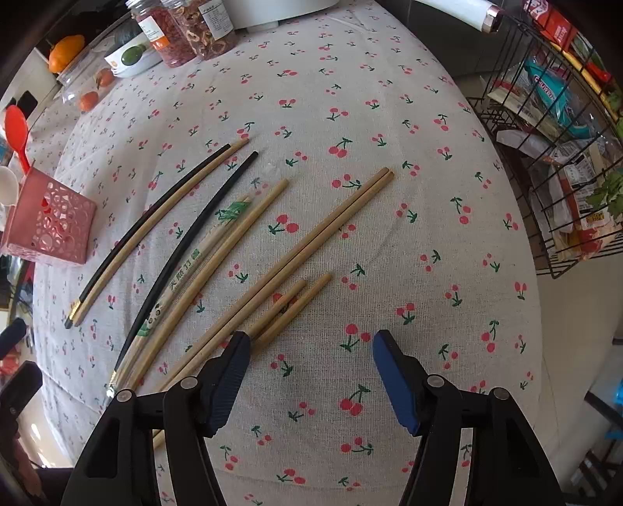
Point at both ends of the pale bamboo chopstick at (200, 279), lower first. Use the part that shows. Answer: (129, 389) and (287, 179)
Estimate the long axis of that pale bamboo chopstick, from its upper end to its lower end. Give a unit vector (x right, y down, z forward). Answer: (-0.65, 0.75, -0.12)
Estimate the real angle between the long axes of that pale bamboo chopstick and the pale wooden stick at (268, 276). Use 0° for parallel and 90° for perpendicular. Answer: 6 degrees.
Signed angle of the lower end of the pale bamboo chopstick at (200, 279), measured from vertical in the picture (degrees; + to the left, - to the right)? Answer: 37
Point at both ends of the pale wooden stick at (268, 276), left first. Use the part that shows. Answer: (156, 390) and (388, 168)
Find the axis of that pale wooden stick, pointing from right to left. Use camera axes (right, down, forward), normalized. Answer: (-0.73, 0.68, -0.12)
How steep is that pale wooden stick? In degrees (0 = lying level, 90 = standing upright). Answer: 2 degrees.
